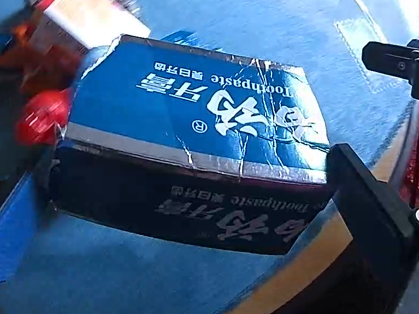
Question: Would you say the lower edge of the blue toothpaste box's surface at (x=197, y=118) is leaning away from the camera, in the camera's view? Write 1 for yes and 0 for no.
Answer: 0

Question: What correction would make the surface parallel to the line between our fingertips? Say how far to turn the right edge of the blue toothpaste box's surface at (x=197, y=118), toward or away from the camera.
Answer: turn it 8 degrees toward the camera

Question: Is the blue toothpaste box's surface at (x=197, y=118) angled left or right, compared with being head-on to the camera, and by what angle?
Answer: 13 degrees right

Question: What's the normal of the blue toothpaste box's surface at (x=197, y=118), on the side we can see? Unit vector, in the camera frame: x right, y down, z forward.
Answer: [0.20, -0.54, -0.82]

